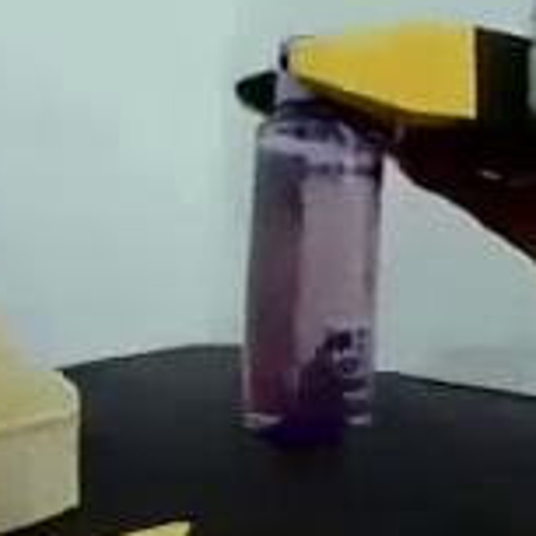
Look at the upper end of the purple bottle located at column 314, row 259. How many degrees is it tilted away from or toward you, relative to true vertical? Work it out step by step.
Ends: upper column 325, row 77; lower column 304, row 440
Axis, lower to upper (right, down, forward): (0.06, -1.00, -0.02)
Up: (0.07, -0.99, -0.11)
Result: 5 degrees away

